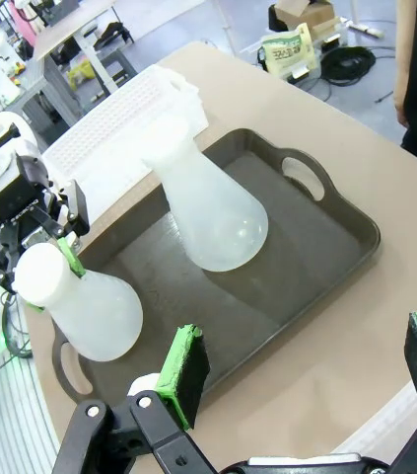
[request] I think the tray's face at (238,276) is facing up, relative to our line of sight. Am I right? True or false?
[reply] True
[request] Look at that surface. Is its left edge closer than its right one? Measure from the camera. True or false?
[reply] False
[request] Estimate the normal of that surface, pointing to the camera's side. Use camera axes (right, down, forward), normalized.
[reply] x=-0.42, y=-0.50, z=-0.75
